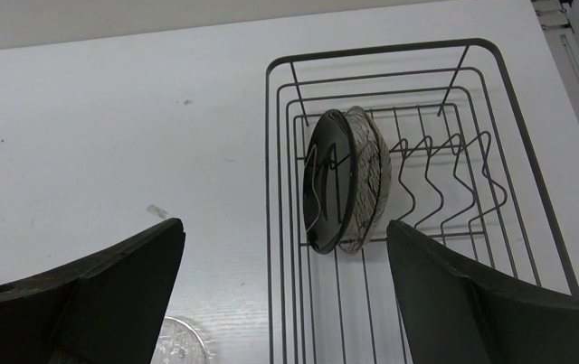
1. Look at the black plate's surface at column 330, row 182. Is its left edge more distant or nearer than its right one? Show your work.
Normal (right, down, forward): x=-0.96, y=-0.07, z=-0.26
Result: More distant
